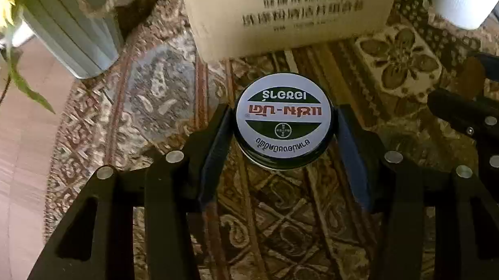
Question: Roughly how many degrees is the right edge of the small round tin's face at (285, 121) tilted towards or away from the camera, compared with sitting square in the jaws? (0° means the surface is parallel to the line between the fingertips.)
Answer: 3 deg towards the camera.

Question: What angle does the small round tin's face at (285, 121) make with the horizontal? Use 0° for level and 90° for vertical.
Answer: 8 deg.

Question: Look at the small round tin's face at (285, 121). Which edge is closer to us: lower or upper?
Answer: The lower edge.

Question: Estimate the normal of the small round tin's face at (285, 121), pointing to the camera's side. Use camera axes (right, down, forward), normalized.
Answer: x=-0.15, y=-0.29, z=-0.95

